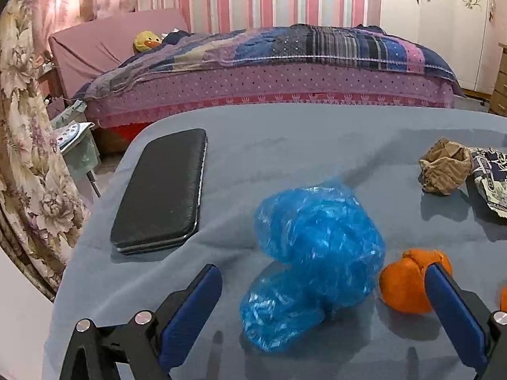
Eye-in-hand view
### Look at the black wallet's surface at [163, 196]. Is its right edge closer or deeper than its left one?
closer

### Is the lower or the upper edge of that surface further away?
upper

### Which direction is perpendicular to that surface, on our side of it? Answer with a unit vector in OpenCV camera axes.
[-0.16, -0.73, -0.67]

